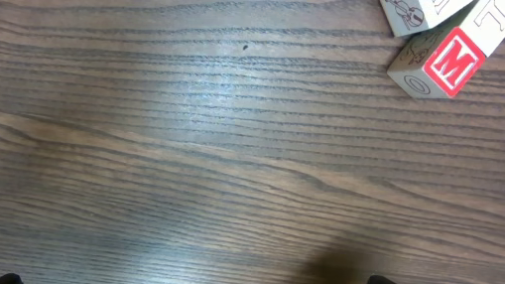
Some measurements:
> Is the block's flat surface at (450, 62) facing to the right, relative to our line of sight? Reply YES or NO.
YES
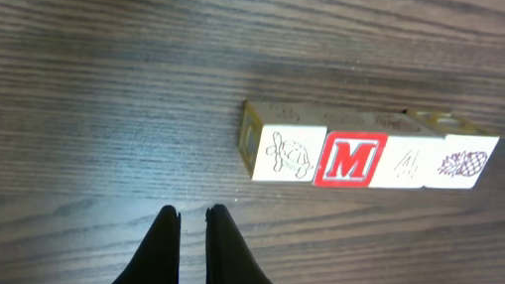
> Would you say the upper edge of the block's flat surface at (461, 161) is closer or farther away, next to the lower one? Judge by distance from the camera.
Closer
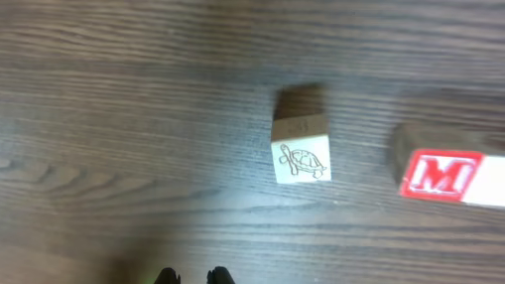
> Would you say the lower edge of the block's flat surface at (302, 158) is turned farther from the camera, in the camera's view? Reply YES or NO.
YES
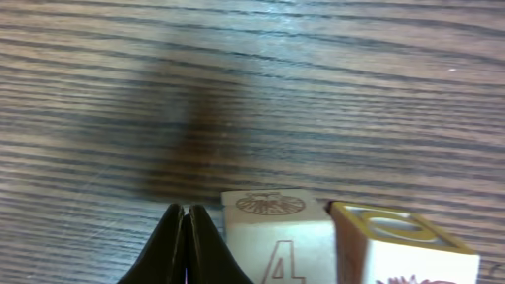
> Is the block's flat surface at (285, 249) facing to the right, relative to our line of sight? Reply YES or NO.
YES
